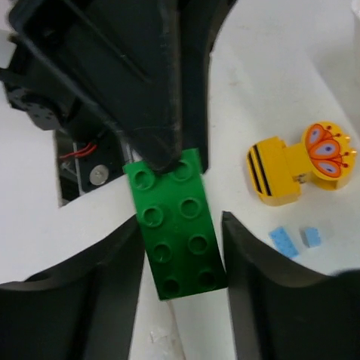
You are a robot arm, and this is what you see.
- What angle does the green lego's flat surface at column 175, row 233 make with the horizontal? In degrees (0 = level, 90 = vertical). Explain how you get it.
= Normal (right, down, forward): [-0.09, 0.05, -0.99]
Up: [-0.41, -0.34, -0.85]
Result: 30°
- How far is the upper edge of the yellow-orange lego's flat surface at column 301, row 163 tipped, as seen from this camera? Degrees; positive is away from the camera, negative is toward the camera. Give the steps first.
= Normal (right, down, forward): [-0.41, -0.34, -0.85]
Result: 23
